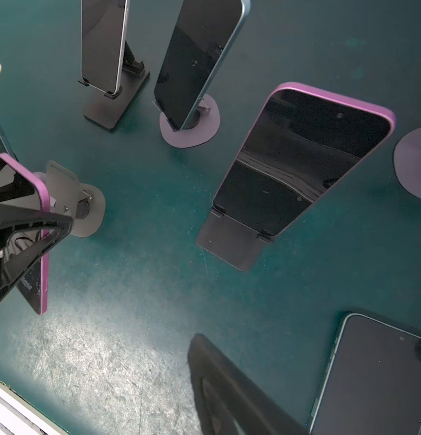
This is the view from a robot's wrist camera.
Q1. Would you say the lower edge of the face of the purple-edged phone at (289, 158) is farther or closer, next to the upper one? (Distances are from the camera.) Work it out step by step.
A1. Normal (right, down, forward): x=-0.42, y=0.68, z=-0.60
Result: Farther.

